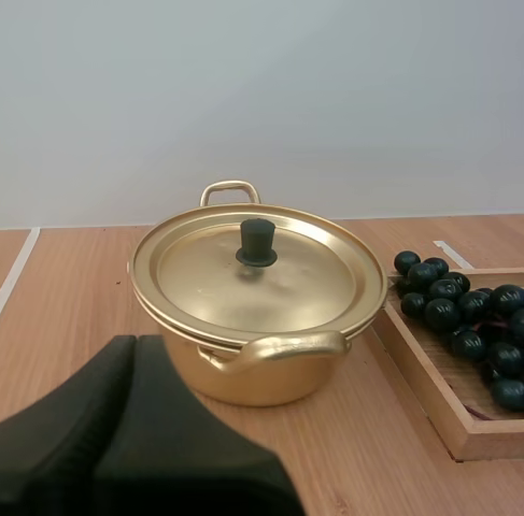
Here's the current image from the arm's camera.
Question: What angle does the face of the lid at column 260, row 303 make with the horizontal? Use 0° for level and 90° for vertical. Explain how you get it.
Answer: Normal (right, down, forward): [0.10, -0.84, -0.54]
Up: [0.08, -0.85, -0.52]
Result: 2°

